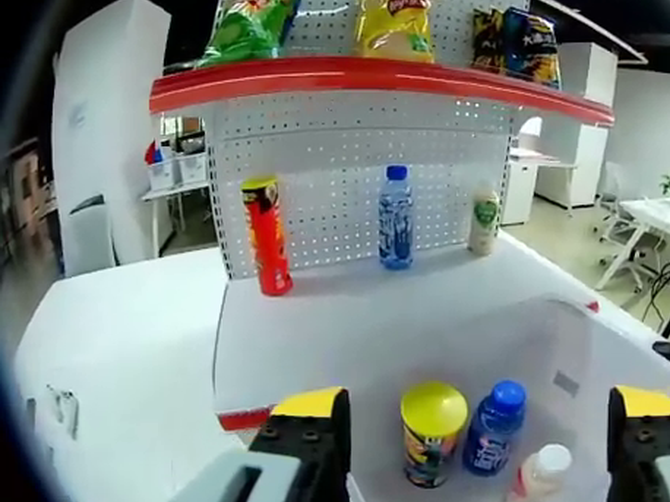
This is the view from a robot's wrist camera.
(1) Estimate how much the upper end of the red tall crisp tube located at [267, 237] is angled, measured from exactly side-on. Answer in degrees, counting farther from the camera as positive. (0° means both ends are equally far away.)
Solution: -21
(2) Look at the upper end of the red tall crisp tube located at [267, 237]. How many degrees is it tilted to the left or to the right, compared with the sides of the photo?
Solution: 8° left
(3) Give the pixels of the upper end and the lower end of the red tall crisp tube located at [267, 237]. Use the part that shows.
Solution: [261, 178] and [278, 296]
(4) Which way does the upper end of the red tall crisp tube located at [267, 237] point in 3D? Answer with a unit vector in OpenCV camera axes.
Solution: (-0.08, -0.91, -0.42)
